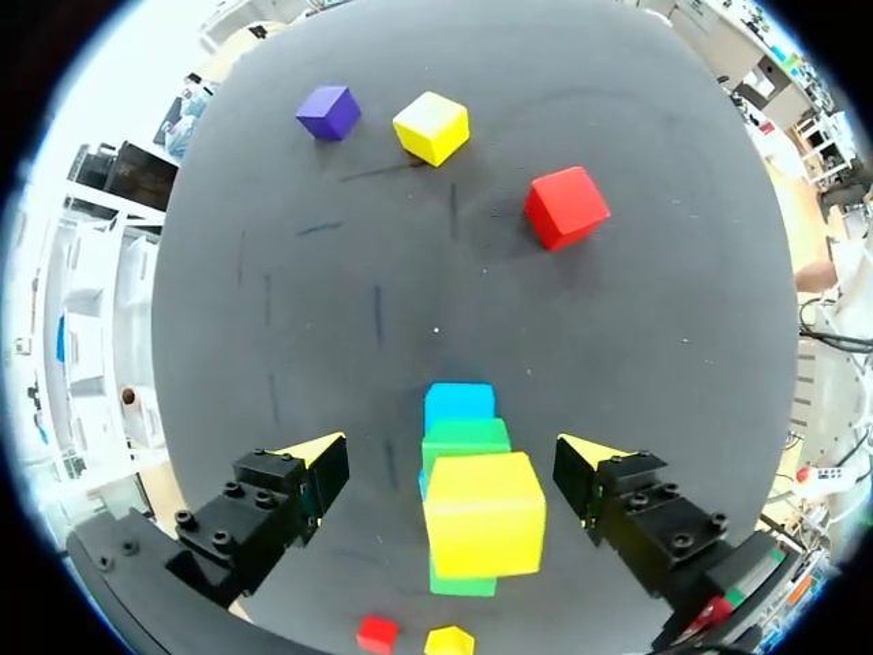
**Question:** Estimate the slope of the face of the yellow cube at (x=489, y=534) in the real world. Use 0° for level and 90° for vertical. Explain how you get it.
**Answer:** Normal (right, down, forward): (-0.14, 0.01, -0.99)
Up: (-0.16, -0.03, -0.99)
Result: 2 degrees

